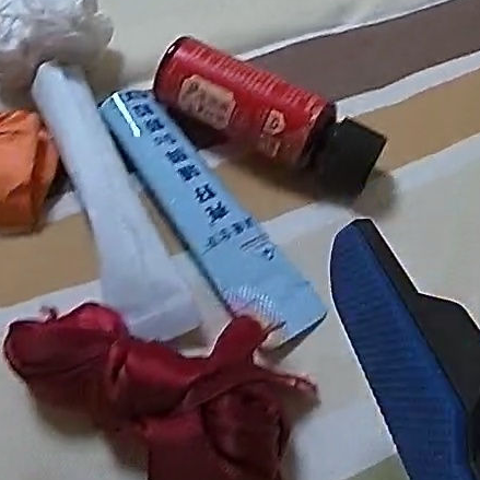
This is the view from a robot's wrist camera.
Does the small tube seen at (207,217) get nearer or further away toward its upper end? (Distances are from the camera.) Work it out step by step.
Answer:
Ends: upper (115,93); lower (299,339)
Axis, lower to upper (right, down, forward): x=-0.59, y=-0.77, z=0.24
Result: Further away.
